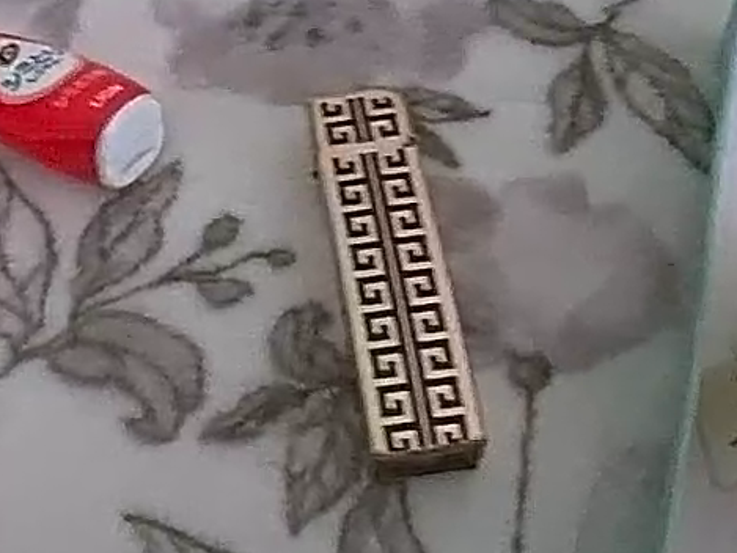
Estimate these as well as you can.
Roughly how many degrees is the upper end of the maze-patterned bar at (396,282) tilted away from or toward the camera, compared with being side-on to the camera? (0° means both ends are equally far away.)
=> Away by 28 deg.
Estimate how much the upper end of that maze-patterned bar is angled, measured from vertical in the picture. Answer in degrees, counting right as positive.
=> -12
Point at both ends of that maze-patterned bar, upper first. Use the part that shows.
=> (352,90) and (435,476)
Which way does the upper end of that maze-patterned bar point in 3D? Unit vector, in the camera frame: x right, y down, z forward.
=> x=-0.17, y=-0.87, z=0.46
